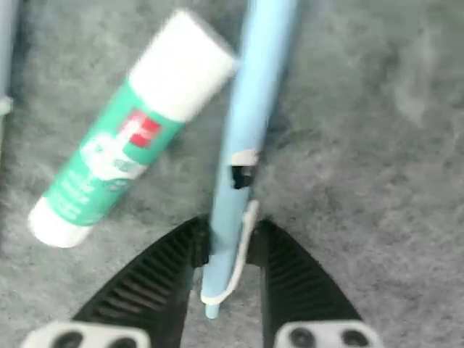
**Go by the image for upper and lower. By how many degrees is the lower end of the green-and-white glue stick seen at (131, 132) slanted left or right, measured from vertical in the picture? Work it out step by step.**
Ends: lower (41, 241); upper (214, 32)
Result: 40° left

